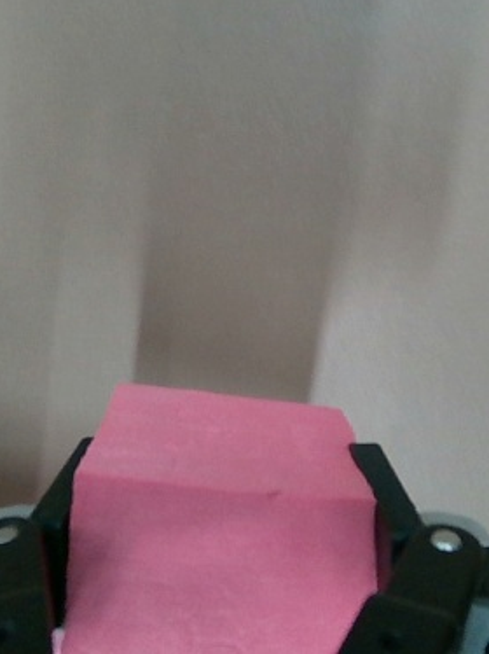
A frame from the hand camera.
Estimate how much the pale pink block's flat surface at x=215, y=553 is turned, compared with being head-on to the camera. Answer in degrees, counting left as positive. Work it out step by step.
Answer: Normal (right, down, forward): (0.08, 0.14, -0.99)
Result: -3
